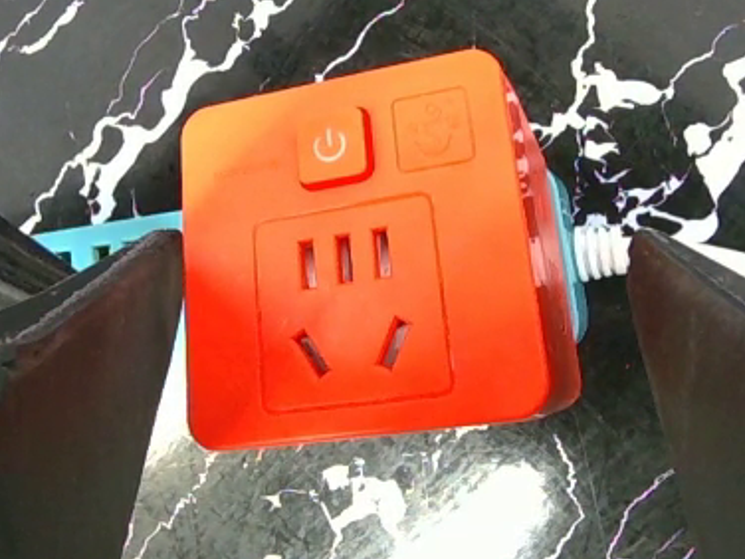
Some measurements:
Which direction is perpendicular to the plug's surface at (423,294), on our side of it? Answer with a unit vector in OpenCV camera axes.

x=-0.31, y=-0.07, z=-0.95

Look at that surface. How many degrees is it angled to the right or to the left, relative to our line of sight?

14° to the left

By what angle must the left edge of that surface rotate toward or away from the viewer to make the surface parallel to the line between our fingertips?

Turn it 15° toward the viewer

